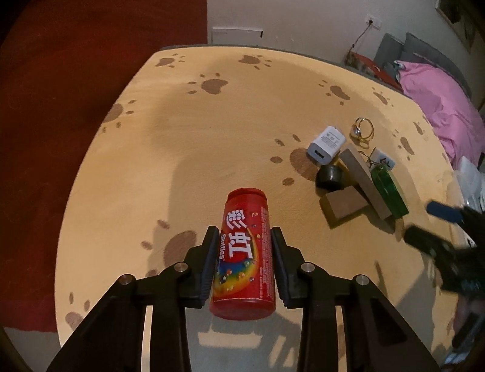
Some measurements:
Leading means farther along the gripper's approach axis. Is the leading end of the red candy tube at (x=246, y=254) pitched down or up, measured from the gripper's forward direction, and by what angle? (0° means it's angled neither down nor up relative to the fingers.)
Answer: 22 degrees up
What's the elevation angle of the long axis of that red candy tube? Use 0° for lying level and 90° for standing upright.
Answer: 25 degrees
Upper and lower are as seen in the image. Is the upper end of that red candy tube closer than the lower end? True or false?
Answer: false
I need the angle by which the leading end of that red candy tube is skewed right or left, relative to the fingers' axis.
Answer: 2 degrees right
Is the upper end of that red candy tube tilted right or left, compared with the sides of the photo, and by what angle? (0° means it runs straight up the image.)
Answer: 1 degree right
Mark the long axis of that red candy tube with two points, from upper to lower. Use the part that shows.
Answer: (x=247, y=188) and (x=245, y=320)
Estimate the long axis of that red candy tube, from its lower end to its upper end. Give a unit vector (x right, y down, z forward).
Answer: (0.03, -0.61, 0.79)
